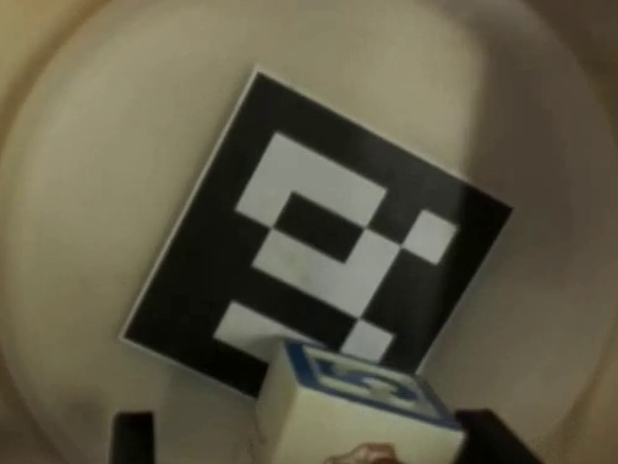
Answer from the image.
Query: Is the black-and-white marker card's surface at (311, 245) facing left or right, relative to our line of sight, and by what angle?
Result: right by 12 deg
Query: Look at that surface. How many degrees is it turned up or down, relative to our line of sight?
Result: down by 12 deg
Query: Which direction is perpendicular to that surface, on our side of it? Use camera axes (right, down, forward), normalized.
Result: x=0.20, y=0.19, z=-0.96
